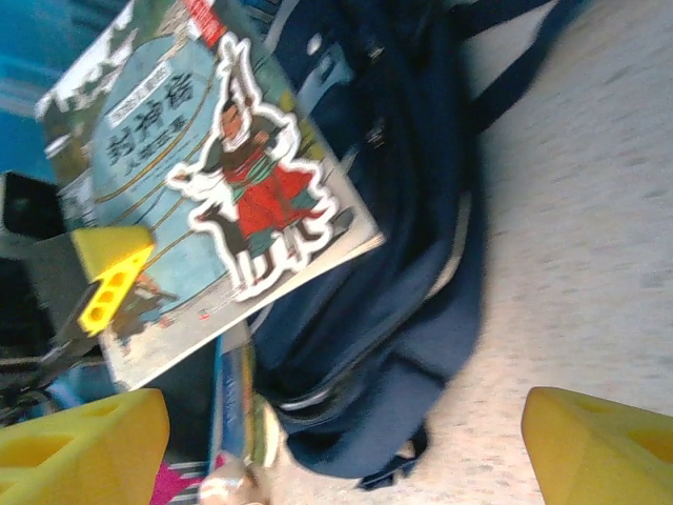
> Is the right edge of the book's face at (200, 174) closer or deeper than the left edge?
closer
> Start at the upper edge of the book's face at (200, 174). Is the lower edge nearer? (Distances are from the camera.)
yep
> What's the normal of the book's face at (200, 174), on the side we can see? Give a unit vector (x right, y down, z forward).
(-0.41, -0.12, -0.90)
